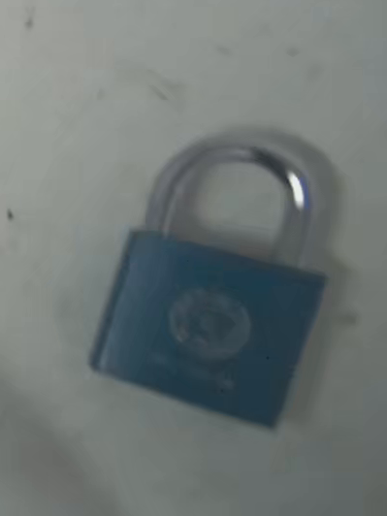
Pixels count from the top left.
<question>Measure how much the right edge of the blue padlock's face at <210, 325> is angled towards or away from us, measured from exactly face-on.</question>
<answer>Away by 8°.</answer>
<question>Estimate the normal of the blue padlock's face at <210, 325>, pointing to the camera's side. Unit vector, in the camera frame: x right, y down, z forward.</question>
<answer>[0.13, -0.03, -0.99]</answer>
